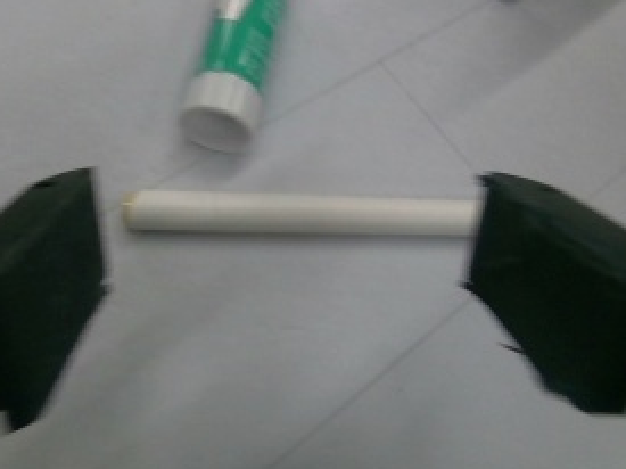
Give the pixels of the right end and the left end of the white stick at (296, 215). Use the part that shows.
(478, 219) and (124, 210)
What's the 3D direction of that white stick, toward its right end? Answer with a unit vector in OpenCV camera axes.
x=0.96, y=0.02, z=0.27
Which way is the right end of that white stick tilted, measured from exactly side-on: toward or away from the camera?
away from the camera
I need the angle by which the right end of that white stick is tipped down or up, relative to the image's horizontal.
down by 1 degree
